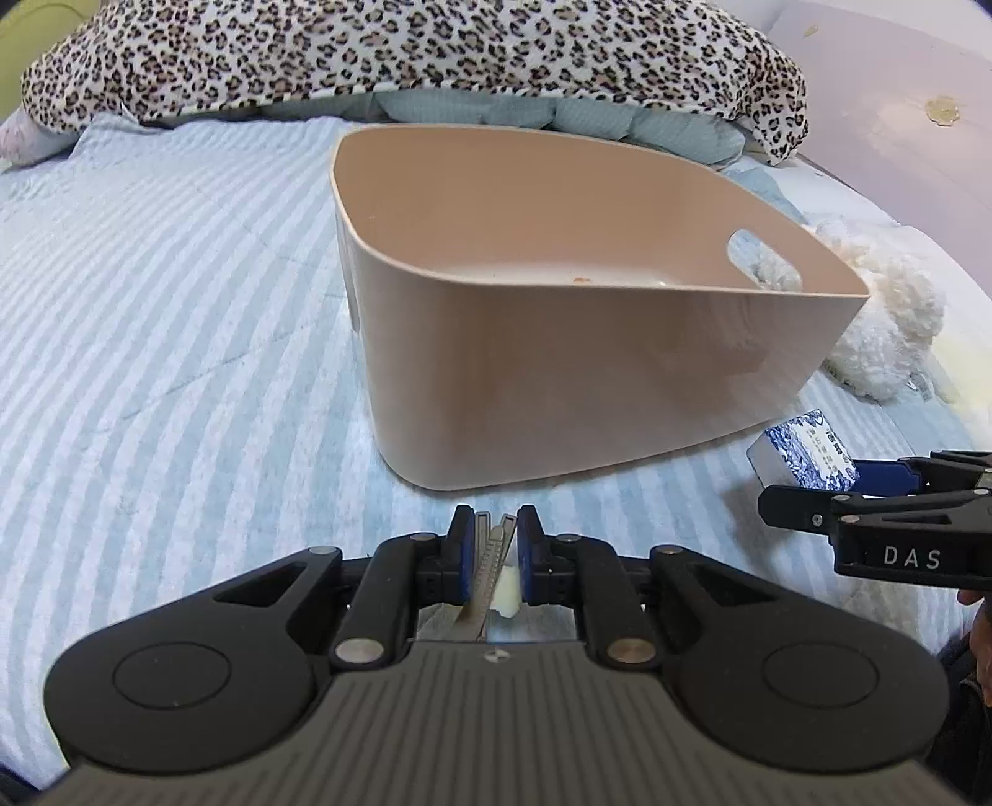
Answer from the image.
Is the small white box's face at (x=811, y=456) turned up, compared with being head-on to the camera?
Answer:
yes
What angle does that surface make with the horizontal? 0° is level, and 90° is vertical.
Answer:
4°
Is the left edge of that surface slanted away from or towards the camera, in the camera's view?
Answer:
towards the camera
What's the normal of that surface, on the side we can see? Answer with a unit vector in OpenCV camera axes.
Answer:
(0.20, -0.62, -0.76)
